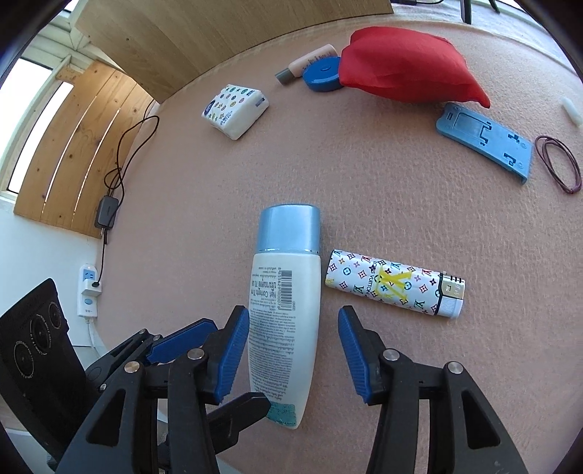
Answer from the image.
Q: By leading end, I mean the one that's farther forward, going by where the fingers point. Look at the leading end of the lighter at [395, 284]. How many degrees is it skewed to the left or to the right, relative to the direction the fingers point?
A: 58 degrees to the left
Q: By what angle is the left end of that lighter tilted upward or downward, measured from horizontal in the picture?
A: 16 degrees upward
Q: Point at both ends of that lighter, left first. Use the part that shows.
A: [327, 265] and [462, 303]
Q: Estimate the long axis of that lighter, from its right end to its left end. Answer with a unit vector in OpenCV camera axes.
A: (-0.84, -0.20, 0.50)
